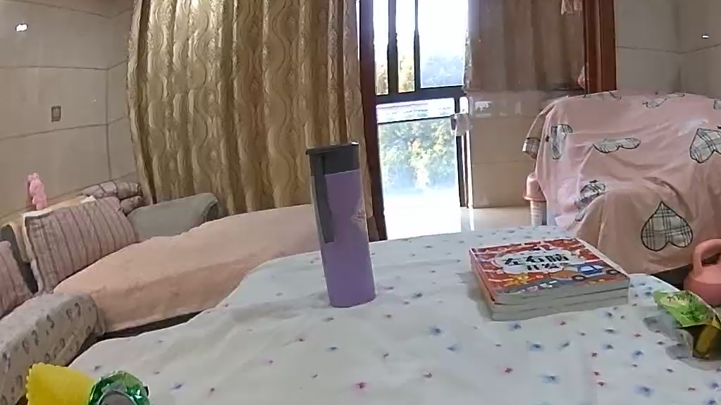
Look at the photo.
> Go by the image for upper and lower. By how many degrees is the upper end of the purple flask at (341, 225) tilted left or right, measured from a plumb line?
0 degrees
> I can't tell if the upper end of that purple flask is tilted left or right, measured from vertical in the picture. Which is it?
left
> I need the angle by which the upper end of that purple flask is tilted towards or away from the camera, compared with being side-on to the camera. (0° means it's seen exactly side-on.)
12 degrees towards the camera
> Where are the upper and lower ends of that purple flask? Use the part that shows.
(332, 143) and (355, 306)
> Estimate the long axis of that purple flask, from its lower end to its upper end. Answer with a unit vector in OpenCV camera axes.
(-0.13, -0.98, -0.16)
